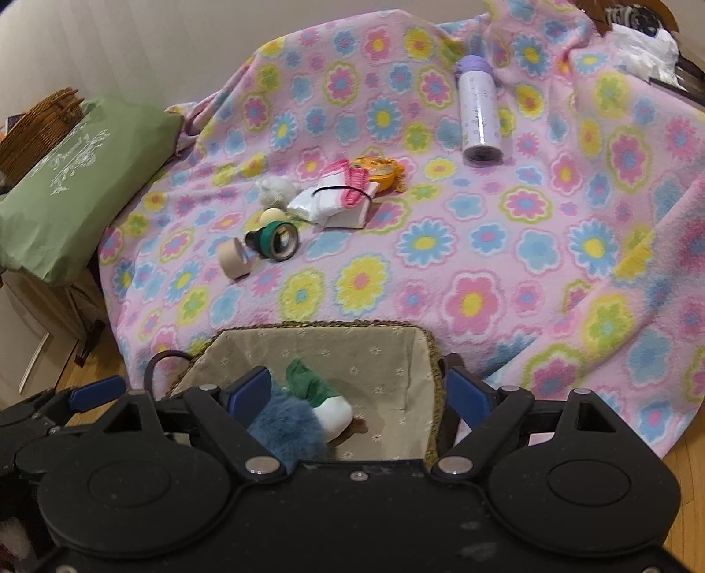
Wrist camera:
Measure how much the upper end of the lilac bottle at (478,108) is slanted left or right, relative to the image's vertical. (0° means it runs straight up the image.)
4 degrees left.
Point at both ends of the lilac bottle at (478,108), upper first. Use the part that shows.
(474,55) and (480,162)
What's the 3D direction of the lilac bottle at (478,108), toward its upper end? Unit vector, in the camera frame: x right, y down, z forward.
x=0.09, y=-1.00, z=0.01
